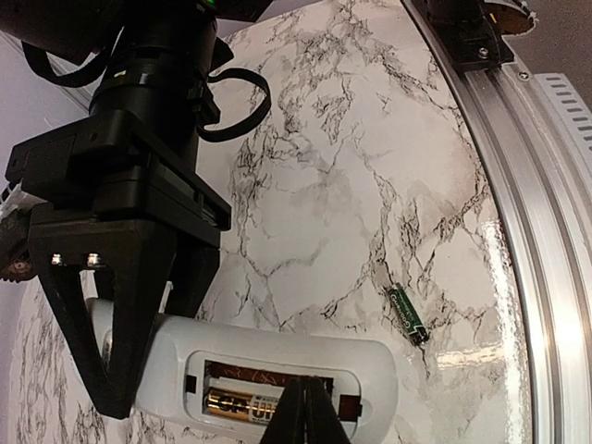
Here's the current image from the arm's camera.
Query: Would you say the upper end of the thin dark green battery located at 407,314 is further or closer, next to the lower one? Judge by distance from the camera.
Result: further
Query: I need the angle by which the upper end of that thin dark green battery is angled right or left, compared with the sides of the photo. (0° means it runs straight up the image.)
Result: left by 27 degrees
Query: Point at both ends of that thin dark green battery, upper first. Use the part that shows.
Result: 392,286 and 422,343
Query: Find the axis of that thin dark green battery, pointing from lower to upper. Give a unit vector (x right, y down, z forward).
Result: [-0.33, -0.76, 0.56]
